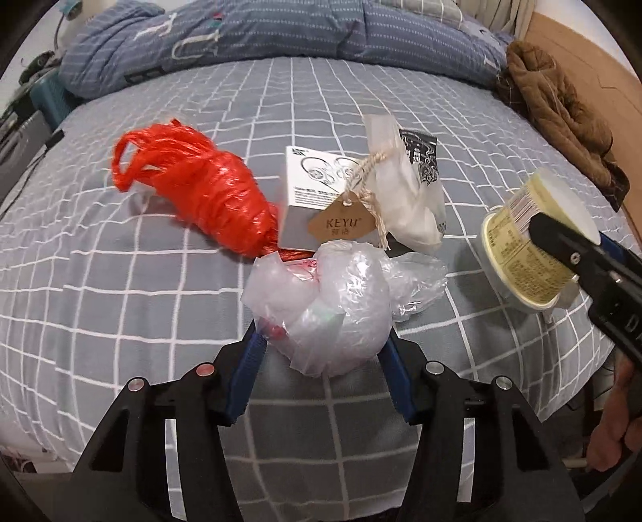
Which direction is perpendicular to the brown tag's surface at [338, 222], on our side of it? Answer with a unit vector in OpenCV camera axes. [0.13, 0.69, -0.71]
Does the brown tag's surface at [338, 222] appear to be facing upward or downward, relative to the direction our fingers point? down
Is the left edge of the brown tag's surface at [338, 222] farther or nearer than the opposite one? nearer
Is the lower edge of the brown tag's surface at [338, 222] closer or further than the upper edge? further
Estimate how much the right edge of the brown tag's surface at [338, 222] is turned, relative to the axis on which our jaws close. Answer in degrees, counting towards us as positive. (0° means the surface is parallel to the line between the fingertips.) -7
